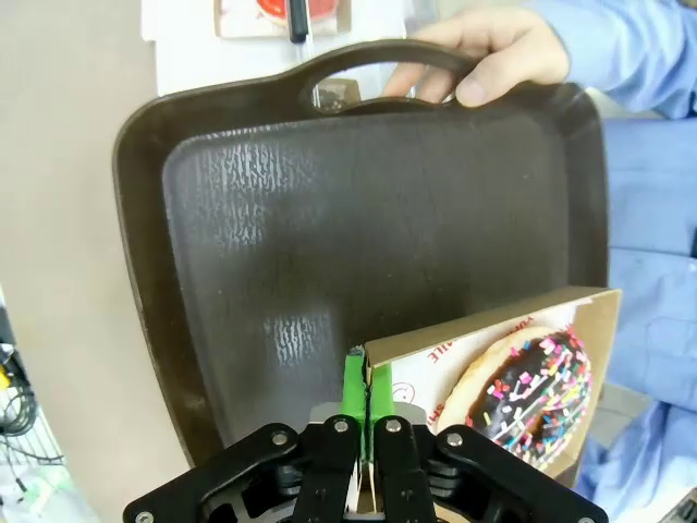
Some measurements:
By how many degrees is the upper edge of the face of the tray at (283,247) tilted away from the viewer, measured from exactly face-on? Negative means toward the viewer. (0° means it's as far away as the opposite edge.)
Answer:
-3
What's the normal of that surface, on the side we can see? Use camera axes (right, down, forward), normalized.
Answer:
(0.20, 0.08, -0.98)
